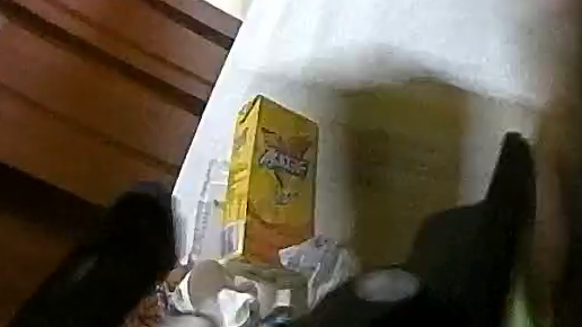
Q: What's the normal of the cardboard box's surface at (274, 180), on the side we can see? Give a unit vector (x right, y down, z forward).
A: x=0.45, y=-0.37, z=-0.81
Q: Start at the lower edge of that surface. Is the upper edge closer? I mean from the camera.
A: No
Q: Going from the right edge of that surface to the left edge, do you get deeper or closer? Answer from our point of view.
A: Closer
